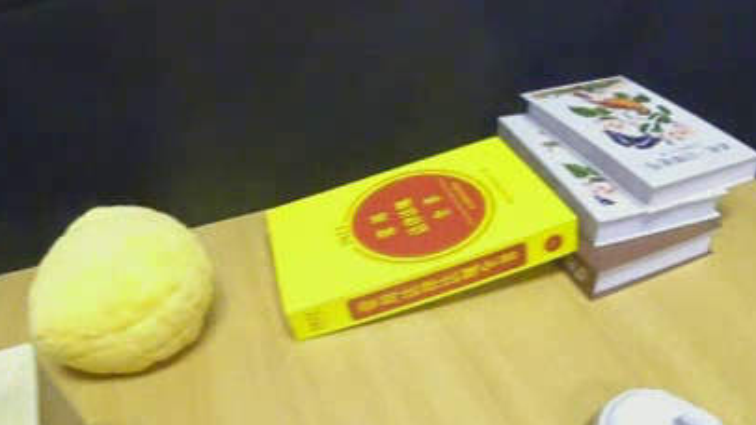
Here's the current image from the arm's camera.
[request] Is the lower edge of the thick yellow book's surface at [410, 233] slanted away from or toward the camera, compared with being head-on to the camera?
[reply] toward
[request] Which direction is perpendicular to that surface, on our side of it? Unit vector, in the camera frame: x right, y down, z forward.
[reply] (-0.21, -0.77, -0.60)
